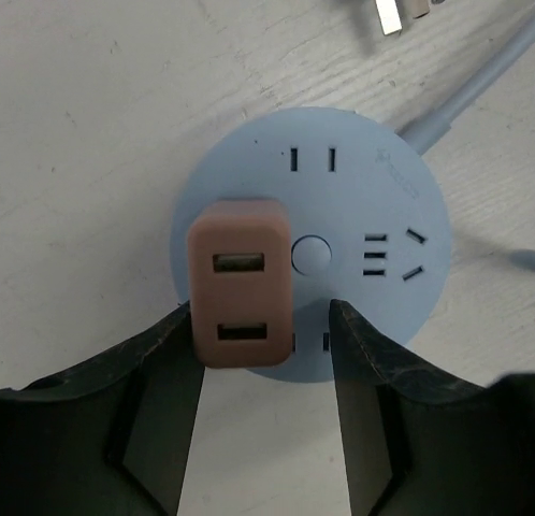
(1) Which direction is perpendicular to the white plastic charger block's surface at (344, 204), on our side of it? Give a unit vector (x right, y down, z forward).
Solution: x=-0.02, y=0.23, z=-0.97
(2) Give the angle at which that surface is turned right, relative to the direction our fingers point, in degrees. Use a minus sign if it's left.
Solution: 2
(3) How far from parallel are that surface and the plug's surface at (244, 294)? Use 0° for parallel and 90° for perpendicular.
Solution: 1 degree
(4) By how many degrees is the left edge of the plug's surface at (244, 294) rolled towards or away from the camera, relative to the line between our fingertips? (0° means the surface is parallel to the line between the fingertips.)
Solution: 1 degree towards
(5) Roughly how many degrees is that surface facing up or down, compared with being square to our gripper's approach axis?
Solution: 38 degrees up
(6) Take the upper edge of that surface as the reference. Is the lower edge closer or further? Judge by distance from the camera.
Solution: further
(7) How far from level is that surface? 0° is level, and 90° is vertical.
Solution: 1 degree
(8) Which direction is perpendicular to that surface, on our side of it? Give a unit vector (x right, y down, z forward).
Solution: x=-0.02, y=0.21, z=-0.98
